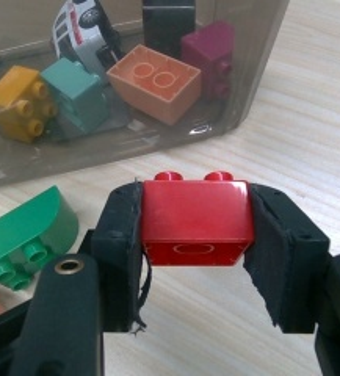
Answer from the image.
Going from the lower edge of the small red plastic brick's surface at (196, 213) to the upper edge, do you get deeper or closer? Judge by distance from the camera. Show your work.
Normal (right, down, forward): (-0.01, -0.40, -0.92)
Result: deeper
